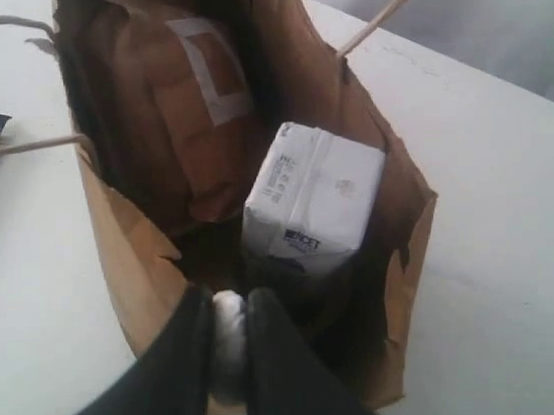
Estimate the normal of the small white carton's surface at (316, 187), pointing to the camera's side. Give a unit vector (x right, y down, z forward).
[0.06, -0.48, -0.88]

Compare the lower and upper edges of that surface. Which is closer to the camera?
the lower edge

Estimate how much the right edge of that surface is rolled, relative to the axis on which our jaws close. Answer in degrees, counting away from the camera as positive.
-3

